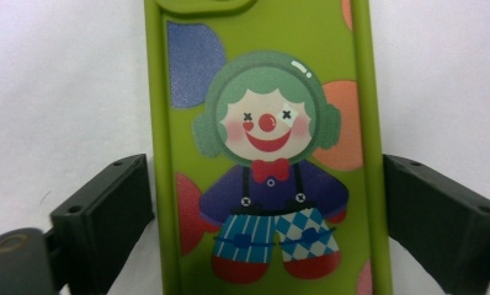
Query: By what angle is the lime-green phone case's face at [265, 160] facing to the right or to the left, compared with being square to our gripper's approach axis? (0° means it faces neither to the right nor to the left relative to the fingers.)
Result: 0°.
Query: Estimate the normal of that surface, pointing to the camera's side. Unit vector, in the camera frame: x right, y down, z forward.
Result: x=0.02, y=-0.01, z=-1.00
